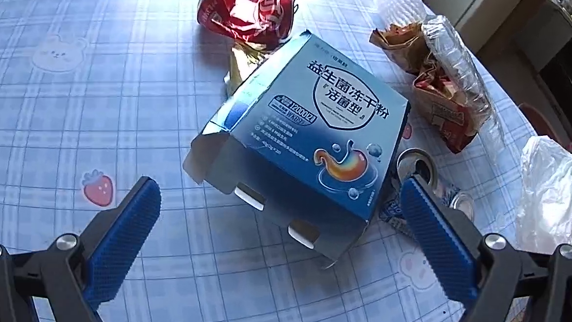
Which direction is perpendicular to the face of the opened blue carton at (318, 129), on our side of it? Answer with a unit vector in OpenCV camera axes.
(0.29, -0.38, -0.88)
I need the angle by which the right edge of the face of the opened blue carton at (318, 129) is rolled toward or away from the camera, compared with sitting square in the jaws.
away by 16°
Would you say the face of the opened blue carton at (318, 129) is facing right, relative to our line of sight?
yes
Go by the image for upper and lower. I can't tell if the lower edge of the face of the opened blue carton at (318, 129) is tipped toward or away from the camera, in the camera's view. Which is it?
toward
